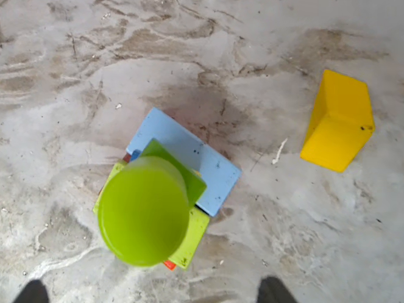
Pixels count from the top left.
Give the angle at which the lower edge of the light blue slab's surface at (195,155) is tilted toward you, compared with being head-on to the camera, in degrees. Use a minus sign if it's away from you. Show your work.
Normal (right, down, forward): [0.05, 0.08, -0.99]
Result: -5

